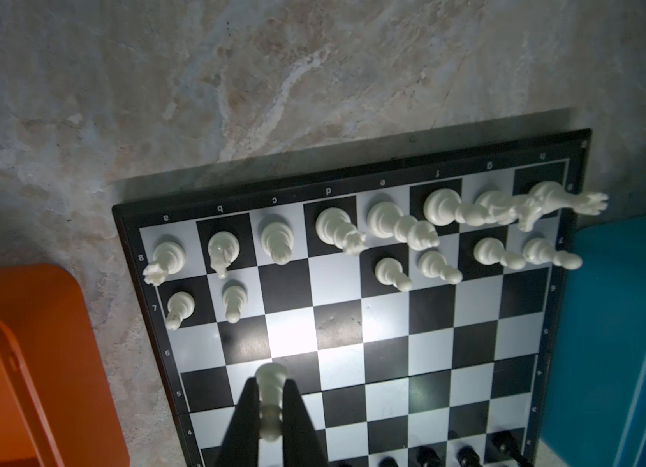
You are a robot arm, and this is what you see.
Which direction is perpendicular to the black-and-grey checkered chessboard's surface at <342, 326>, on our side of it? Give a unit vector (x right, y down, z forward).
(0.25, 0.25, -0.94)
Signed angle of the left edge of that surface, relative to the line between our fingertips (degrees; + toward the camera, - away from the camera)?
2
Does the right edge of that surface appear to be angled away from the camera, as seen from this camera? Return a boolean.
True
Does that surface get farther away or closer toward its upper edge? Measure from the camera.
Closer
